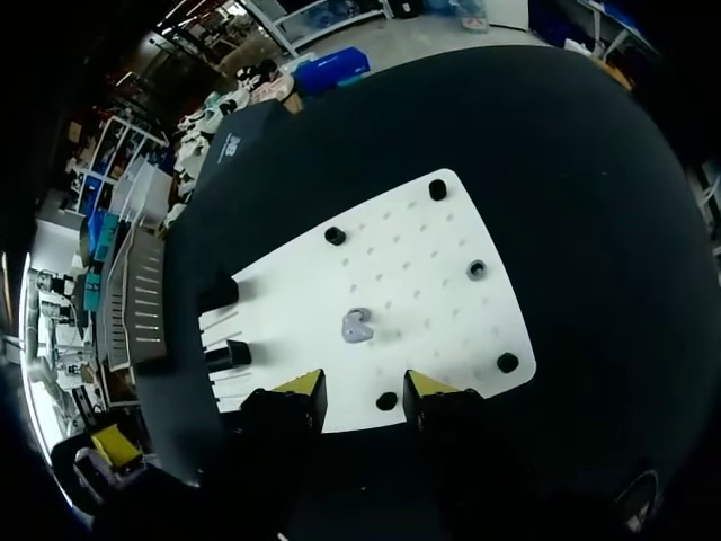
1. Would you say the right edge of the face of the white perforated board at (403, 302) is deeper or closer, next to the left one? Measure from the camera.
closer
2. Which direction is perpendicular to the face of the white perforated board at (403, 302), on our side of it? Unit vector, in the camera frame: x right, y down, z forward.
x=-0.36, y=-0.19, z=-0.91
